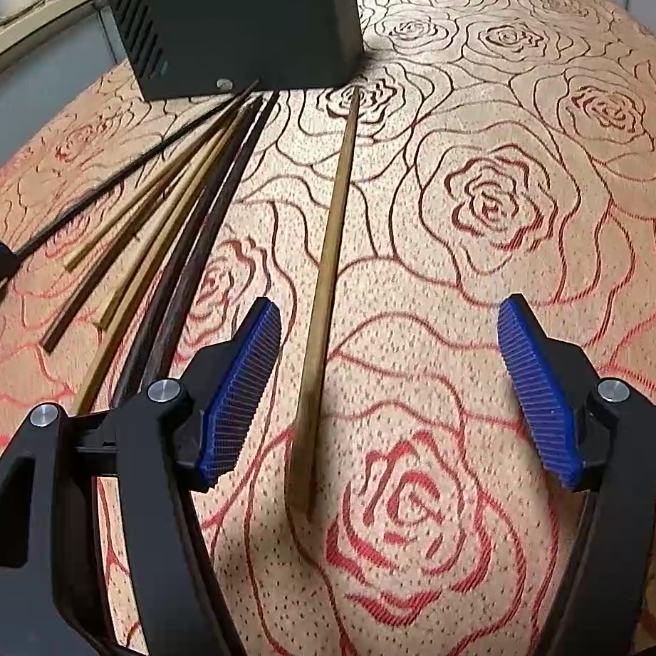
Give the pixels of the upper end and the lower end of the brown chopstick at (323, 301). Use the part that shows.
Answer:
(358, 89) and (296, 512)
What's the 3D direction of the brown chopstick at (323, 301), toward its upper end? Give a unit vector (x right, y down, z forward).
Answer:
[0.11, -0.84, 0.53]
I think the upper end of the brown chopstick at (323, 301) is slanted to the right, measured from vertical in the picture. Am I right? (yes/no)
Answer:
Yes.
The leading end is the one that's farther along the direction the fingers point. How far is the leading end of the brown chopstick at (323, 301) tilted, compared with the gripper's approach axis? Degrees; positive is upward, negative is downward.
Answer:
26
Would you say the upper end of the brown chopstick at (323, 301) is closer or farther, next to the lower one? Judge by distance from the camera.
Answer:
Farther.
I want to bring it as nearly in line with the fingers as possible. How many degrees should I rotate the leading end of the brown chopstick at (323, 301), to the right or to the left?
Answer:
Turn it 1° left.
